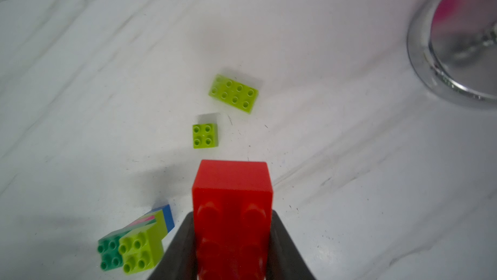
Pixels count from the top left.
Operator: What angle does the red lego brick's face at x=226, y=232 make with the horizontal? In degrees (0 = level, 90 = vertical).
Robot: 17°
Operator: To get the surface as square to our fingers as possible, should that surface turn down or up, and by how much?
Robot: turn it 17° down
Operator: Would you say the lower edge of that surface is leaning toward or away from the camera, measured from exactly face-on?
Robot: away from the camera
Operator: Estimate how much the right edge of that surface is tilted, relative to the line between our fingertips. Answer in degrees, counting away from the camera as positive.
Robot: -2
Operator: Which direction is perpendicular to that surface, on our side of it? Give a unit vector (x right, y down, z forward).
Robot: [0.05, 0.27, -0.96]
